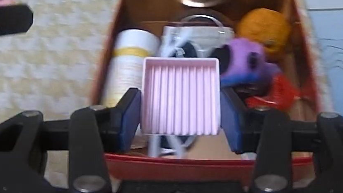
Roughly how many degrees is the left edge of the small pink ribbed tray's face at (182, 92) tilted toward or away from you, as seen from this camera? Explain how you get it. Normal (right, down, forward): (0.01, -0.32, -0.95)
Result: Toward by 2 deg
